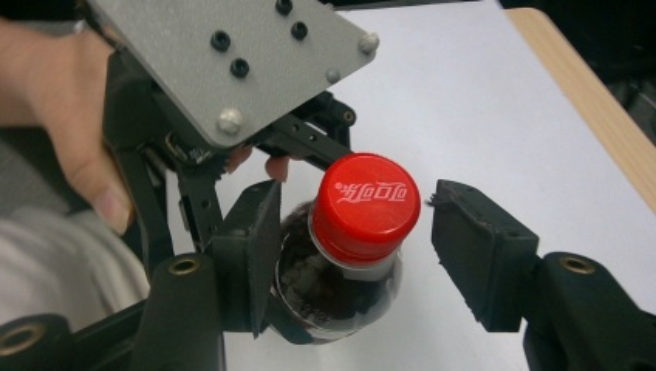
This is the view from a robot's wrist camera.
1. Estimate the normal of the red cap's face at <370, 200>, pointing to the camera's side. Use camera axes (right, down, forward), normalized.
x=0.12, y=-0.47, z=-0.87
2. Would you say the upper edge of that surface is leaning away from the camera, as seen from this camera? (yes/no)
Yes
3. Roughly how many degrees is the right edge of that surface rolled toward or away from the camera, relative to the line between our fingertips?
6 deg away from the camera
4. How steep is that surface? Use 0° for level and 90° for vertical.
2 deg
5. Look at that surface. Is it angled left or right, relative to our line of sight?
Right
